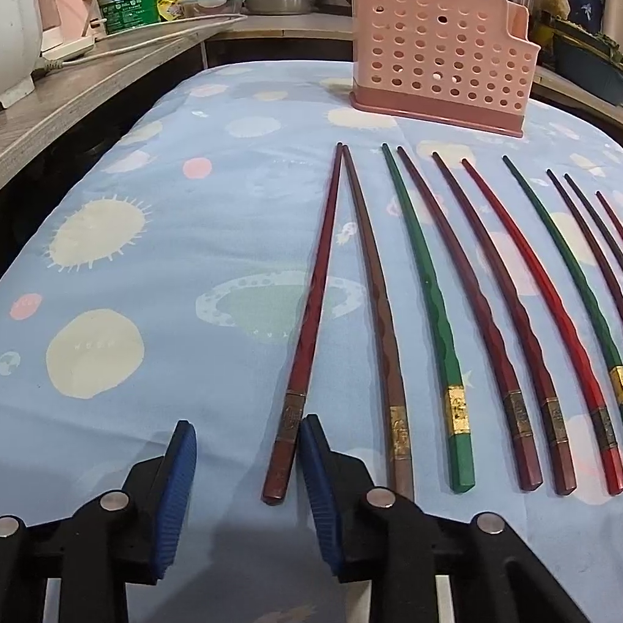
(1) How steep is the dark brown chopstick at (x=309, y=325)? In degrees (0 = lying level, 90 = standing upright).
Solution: 0°
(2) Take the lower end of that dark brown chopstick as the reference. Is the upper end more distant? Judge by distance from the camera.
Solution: yes
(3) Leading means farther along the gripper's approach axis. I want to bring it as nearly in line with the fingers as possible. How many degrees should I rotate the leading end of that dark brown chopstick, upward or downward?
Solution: turn it downward by 39°
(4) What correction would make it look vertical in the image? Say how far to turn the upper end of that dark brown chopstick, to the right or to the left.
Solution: turn it to the left by 11°
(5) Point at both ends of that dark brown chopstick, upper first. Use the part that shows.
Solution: (x=339, y=143) and (x=269, y=504)
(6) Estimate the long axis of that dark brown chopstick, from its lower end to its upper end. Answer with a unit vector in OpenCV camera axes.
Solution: [0.15, -0.76, 0.64]
